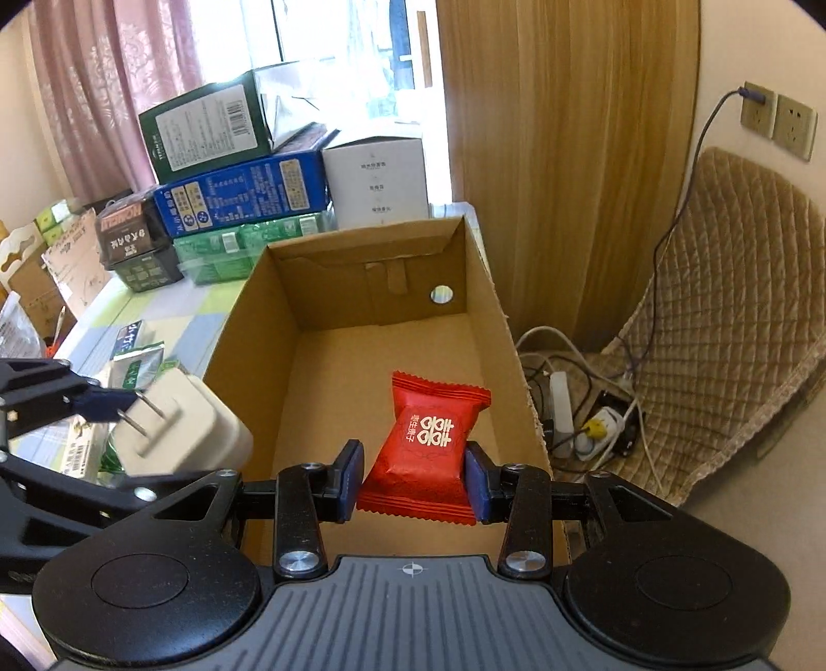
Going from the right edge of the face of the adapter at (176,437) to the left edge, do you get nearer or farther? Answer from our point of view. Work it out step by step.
Normal (right, down, forward): x=-0.12, y=-0.69, z=-0.72
Result: farther
